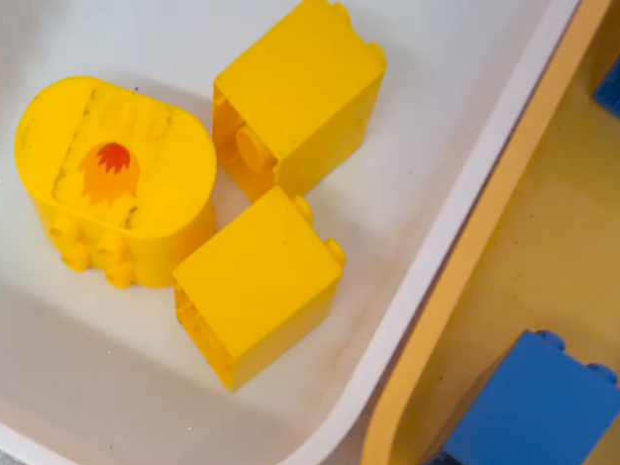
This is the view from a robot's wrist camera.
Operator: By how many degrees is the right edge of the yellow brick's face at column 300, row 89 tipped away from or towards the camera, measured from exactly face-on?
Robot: 5 degrees away.
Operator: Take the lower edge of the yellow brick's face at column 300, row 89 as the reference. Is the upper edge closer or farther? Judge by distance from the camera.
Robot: Farther.
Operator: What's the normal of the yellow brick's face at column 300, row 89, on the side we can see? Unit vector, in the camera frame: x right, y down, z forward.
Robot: (0.10, -0.48, -0.87)
